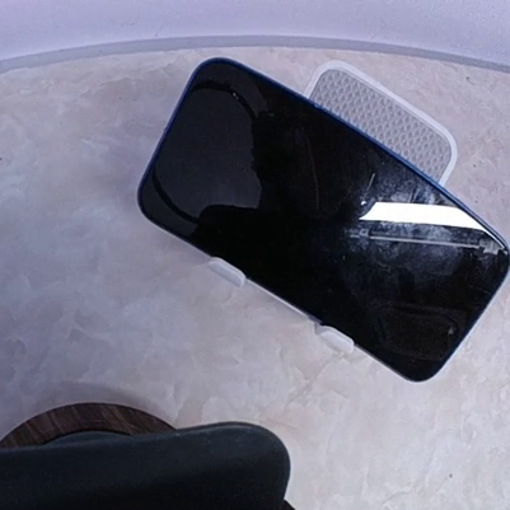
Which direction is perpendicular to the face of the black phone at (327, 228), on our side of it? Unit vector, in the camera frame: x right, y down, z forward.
(-0.05, 0.23, -0.97)

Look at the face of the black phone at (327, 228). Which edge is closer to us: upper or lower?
Upper

